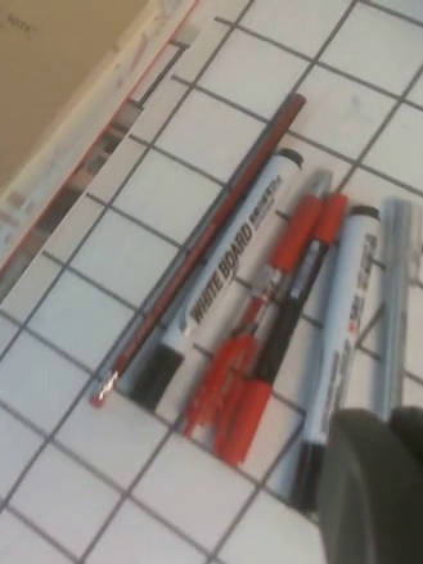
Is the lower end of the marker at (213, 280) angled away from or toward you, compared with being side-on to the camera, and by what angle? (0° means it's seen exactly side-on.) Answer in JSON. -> {"direction": "toward", "degrees": 11}
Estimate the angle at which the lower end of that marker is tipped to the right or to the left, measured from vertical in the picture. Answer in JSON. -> {"direction": "left", "degrees": 31}
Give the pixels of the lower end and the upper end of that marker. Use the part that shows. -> (140, 404) and (290, 149)
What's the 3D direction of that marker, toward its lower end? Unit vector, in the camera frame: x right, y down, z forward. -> (-0.49, 0.85, -0.18)
